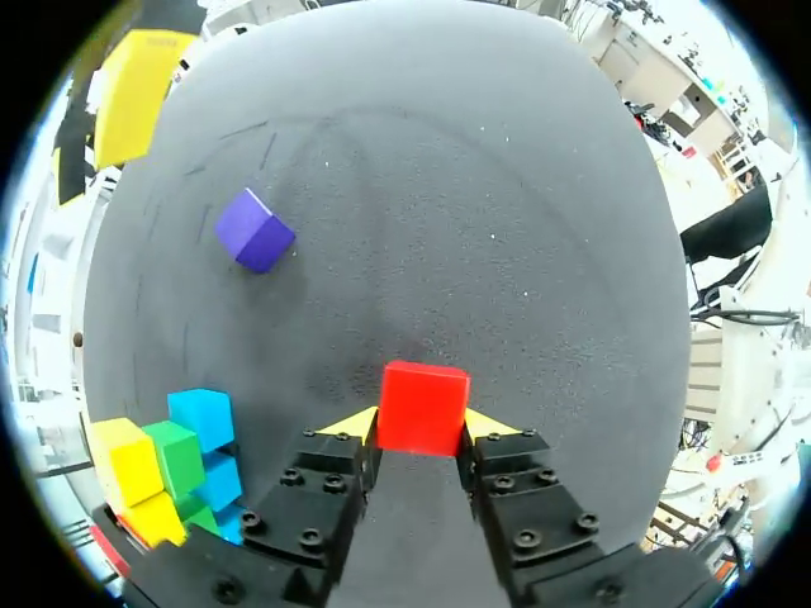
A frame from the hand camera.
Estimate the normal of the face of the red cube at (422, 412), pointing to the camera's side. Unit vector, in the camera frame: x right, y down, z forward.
x=-0.09, y=-0.09, z=-0.99
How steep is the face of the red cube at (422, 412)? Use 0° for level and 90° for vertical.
5°.
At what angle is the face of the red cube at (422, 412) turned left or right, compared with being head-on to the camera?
Left by 2°.
